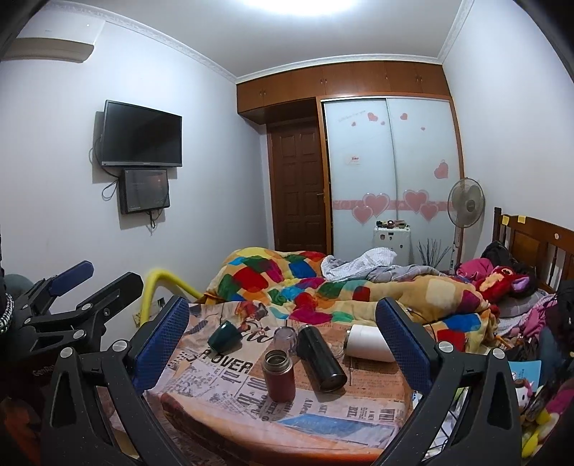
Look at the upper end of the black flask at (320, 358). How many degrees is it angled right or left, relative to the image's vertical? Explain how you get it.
Ends: upper (302, 327); lower (338, 389)
Result: 30° left

